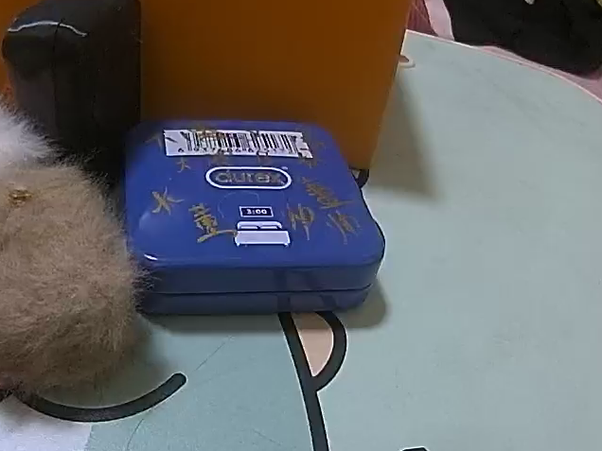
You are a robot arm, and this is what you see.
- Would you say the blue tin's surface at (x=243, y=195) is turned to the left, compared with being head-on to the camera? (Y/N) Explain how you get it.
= Normal (right, down, forward): x=0.19, y=-0.74, z=-0.64
Result: N
